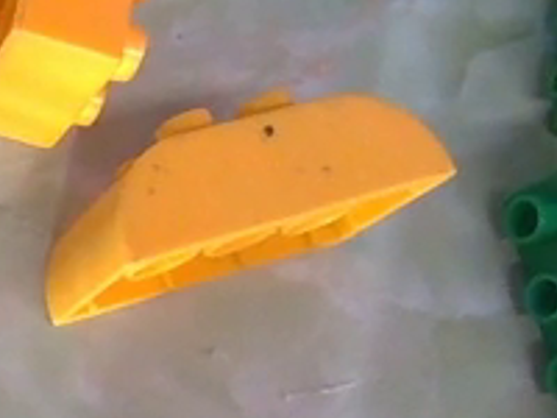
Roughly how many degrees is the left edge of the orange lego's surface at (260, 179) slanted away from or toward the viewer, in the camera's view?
Toward by 32°
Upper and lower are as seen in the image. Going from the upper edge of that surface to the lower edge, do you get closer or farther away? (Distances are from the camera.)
Closer
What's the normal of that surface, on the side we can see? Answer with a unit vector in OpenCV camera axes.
x=0.49, y=-0.41, z=-0.77
